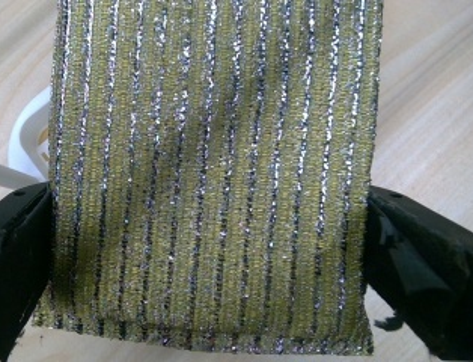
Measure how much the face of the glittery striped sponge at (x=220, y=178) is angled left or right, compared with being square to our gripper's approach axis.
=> 4° left
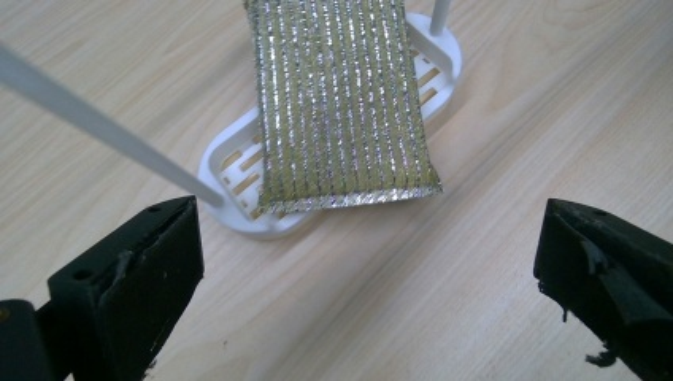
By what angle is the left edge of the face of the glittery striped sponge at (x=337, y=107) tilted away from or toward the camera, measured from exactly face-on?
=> 1° toward the camera
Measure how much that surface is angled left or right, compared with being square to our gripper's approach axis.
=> 1° right
